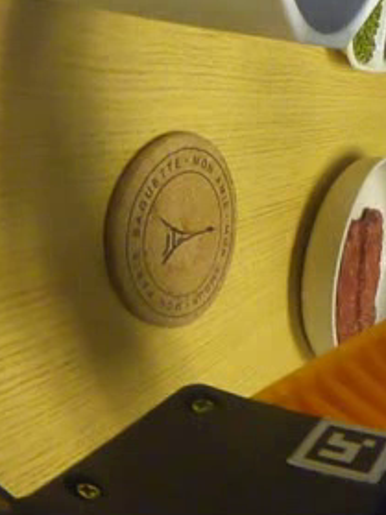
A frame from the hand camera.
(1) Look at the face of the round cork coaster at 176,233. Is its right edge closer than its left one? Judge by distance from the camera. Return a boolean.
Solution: false
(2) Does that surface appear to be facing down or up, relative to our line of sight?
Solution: down
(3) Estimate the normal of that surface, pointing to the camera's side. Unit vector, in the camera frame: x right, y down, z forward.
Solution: [0.82, 0.16, -0.55]
